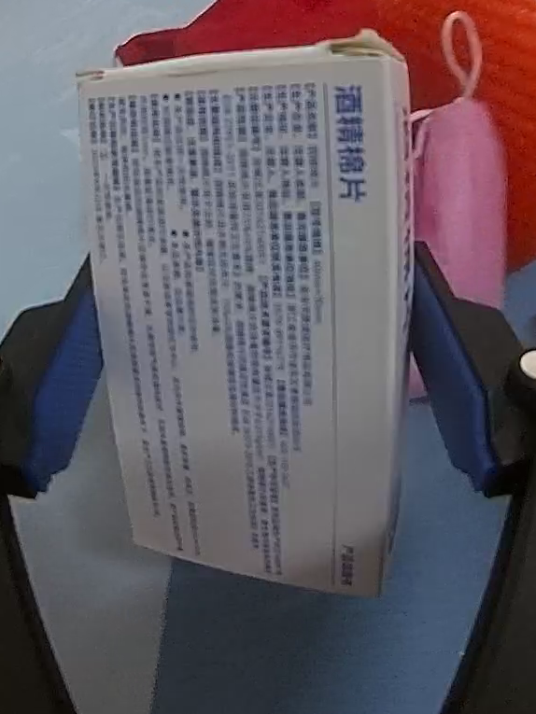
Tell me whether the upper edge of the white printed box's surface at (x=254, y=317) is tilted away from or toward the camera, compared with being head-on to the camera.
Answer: Toward the camera
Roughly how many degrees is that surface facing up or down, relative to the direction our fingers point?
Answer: Up by 14 degrees
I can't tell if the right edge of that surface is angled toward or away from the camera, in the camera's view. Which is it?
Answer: Toward the camera
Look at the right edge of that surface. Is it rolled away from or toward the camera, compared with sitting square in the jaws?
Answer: Toward the camera
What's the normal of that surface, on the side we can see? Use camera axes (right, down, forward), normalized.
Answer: (-0.31, 0.40, -0.86)
